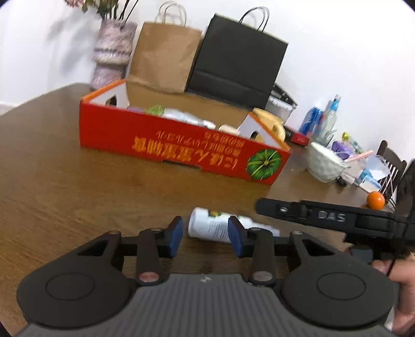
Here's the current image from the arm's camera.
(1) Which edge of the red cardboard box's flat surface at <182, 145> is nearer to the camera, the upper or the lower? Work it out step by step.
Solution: Normal (right, down, forward): [0.11, 0.60, -0.80]
Result: Upper.
